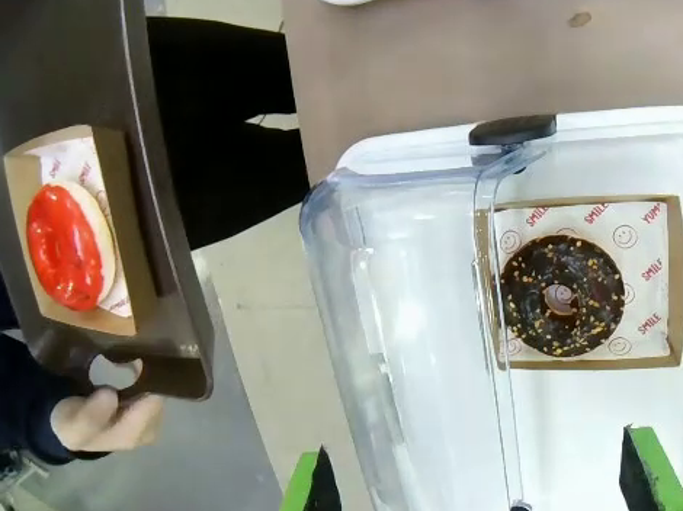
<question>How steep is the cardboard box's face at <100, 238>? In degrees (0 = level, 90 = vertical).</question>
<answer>10°</answer>
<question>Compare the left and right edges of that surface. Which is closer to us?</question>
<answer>Right</answer>
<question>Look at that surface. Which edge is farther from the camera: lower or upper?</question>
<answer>Lower</answer>
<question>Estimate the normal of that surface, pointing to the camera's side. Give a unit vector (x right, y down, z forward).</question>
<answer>x=-0.32, y=0.38, z=-0.87</answer>
